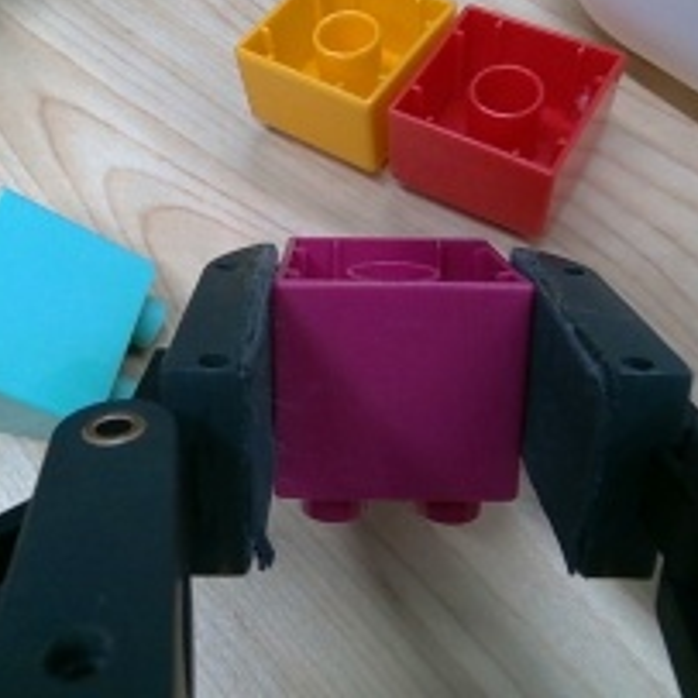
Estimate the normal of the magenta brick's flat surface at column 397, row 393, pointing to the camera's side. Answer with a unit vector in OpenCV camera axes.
(0.00, 0.26, -0.97)
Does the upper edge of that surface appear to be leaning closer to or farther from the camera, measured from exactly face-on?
Closer to the camera
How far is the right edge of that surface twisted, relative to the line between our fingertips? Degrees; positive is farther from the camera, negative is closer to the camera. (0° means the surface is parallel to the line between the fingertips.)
-1
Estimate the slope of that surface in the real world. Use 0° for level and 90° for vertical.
41°
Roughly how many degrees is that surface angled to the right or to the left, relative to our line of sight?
To the right by 4°
